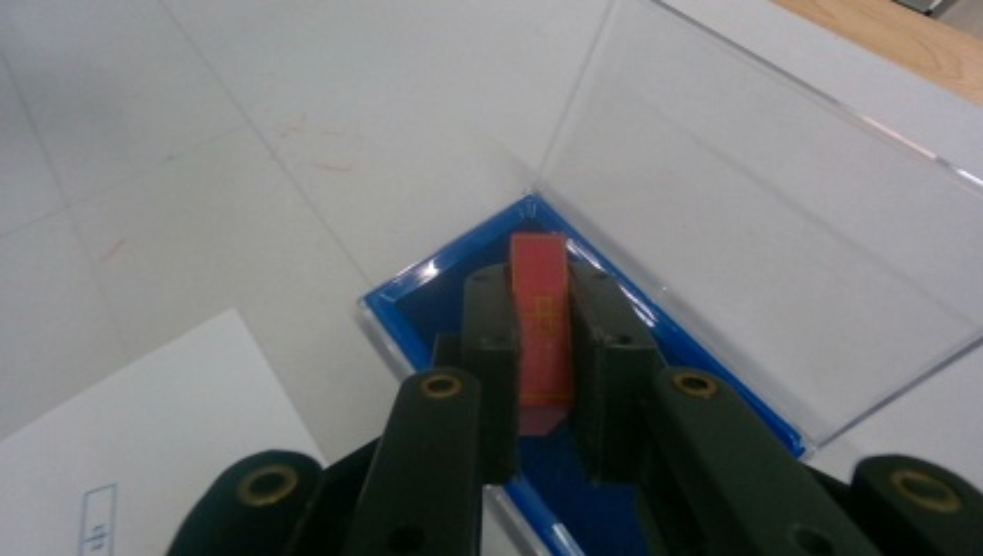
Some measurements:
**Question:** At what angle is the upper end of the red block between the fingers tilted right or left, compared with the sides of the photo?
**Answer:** Left by 4°.

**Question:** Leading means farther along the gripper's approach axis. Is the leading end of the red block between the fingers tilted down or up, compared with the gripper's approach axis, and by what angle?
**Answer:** Up by 44°.

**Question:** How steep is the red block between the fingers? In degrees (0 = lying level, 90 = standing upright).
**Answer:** 4°.

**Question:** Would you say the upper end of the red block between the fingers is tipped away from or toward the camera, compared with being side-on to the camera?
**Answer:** Away from the camera.

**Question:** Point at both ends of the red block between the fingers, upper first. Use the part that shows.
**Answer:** 536,232 and 549,434

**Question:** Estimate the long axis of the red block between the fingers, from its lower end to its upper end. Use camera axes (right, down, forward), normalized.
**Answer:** x=-0.02, y=-0.89, z=0.46

